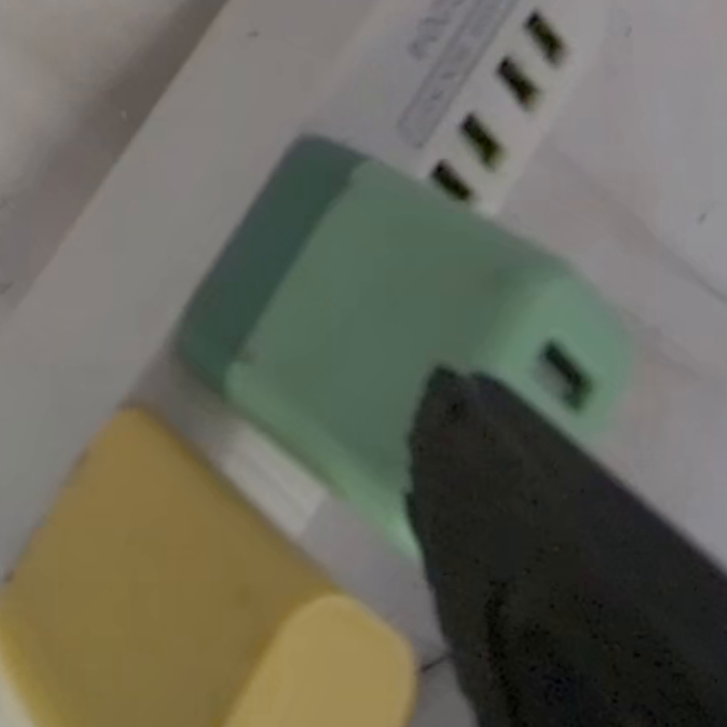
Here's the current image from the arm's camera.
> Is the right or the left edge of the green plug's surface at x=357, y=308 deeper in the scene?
The left edge
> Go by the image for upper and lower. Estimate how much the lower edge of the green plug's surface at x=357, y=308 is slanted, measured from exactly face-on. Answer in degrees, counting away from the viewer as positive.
-18
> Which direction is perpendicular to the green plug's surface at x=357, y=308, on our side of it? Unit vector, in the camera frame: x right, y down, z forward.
[-0.31, -0.26, -0.91]
